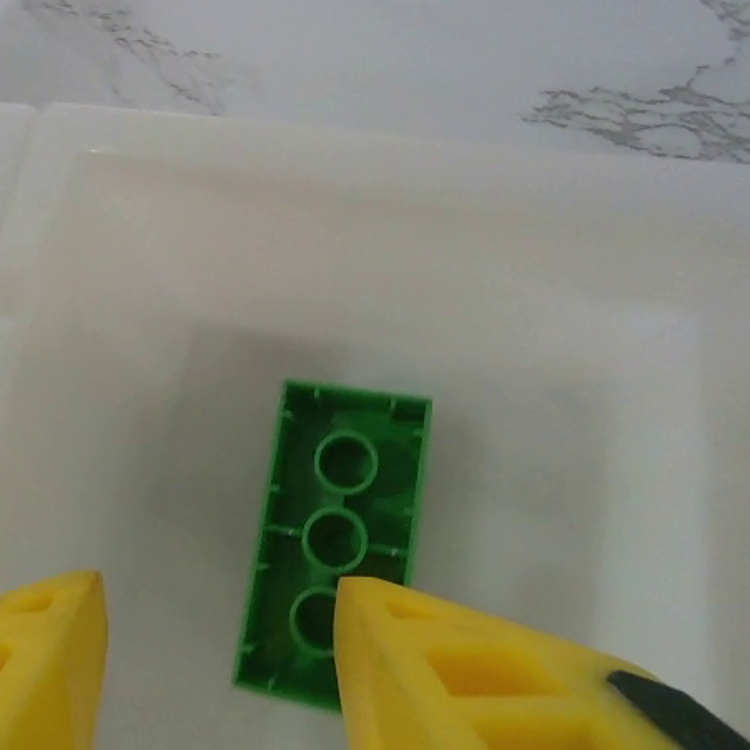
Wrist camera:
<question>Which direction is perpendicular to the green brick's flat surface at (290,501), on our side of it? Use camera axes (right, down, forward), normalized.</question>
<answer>x=0.06, y=-0.24, z=-0.97</answer>
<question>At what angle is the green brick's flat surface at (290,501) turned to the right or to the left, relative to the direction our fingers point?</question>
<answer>12 degrees left</answer>
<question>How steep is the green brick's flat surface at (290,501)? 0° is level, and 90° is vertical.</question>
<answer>2 degrees</answer>
